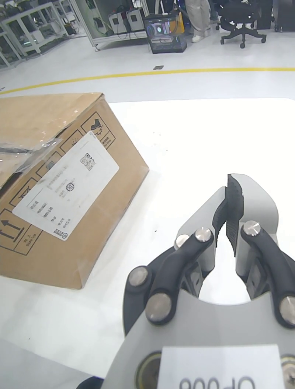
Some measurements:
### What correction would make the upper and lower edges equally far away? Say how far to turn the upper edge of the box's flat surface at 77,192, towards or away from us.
turn it 12° away from us

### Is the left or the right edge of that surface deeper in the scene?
right

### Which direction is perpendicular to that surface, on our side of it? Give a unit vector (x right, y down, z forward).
x=0.80, y=0.16, z=-0.57

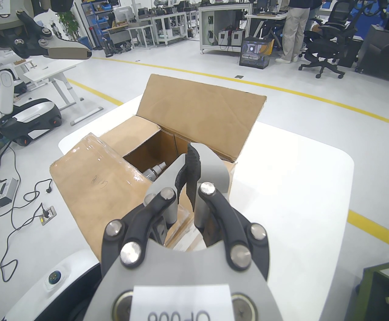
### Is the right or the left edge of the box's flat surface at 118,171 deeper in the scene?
left

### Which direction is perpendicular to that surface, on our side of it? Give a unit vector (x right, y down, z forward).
x=-0.18, y=-0.53, z=-0.83

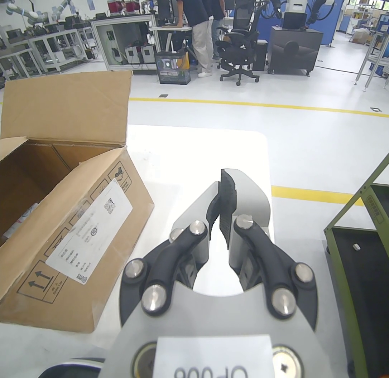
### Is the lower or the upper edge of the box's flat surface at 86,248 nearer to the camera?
upper

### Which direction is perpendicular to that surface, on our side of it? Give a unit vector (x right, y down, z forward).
x=0.96, y=0.08, z=-0.26

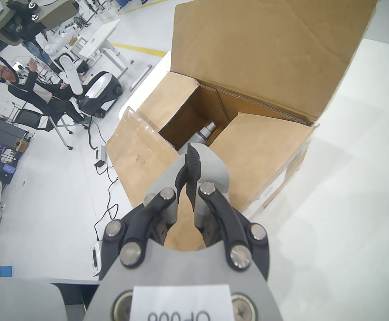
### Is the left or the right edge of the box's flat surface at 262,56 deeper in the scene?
left

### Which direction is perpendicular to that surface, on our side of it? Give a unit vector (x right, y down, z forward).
x=-0.78, y=0.23, z=-0.58

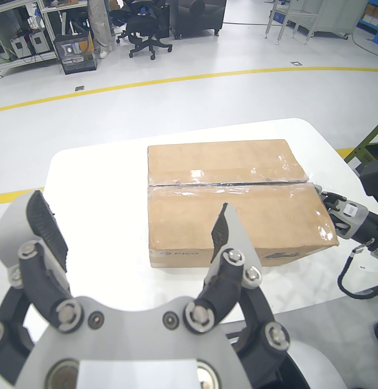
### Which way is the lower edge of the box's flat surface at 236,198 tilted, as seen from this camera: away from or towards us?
towards

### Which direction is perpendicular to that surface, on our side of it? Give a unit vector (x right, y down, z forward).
x=0.15, y=-0.52, z=-0.84

